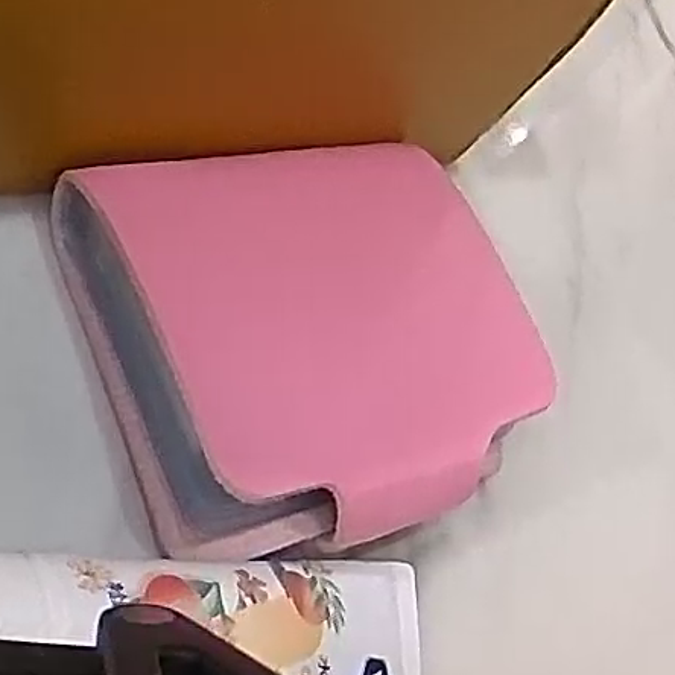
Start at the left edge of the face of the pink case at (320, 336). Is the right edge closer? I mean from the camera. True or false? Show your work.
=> Normal (right, down, forward): x=0.57, y=-0.48, z=-0.66
Result: False
